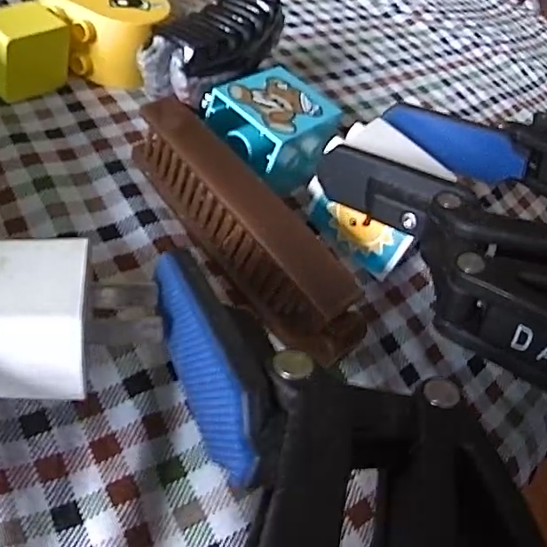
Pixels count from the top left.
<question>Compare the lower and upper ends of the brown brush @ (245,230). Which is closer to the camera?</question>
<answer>Lower</answer>
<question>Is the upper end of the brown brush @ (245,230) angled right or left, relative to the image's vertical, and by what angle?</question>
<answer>39 deg left</answer>
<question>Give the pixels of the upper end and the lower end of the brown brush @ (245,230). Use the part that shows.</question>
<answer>(141,109) and (343,354)</answer>
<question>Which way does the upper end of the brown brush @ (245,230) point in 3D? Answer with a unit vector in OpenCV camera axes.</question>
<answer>(-0.61, -0.73, 0.30)</answer>
